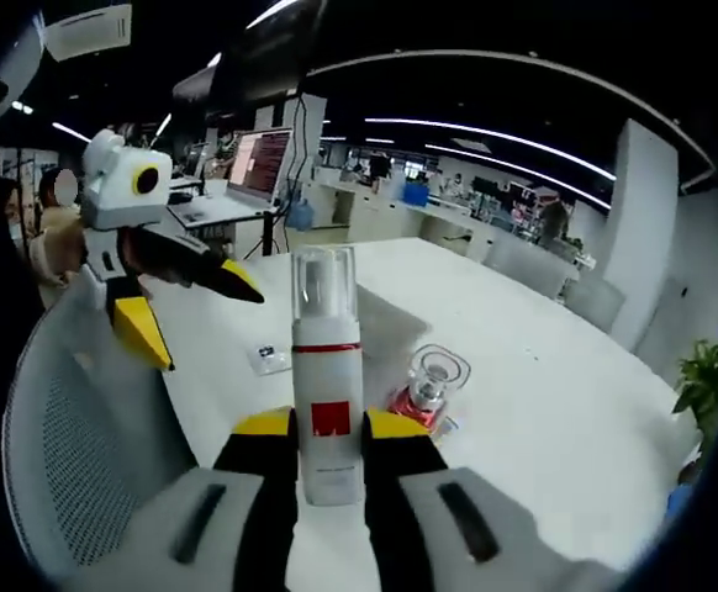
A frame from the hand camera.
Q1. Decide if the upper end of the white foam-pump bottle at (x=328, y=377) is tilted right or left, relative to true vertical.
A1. Left.

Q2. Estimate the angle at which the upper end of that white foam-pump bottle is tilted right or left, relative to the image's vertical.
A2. Left by 1°.

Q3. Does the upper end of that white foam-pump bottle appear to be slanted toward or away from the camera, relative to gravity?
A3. Away.

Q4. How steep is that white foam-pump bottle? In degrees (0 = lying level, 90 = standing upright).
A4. 54°.

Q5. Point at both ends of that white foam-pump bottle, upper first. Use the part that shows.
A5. (x=325, y=246) and (x=332, y=506)

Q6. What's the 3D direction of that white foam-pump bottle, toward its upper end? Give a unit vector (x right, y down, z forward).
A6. (-0.03, -0.99, 0.11)

